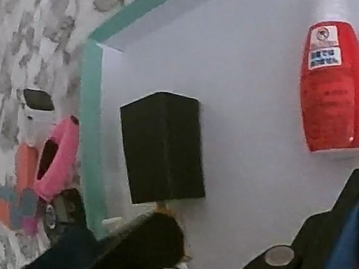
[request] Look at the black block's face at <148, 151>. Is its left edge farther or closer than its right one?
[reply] farther
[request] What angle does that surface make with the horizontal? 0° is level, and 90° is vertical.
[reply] 7°
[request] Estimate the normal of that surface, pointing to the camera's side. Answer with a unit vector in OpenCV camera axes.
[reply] x=-0.70, y=-0.02, z=-0.71
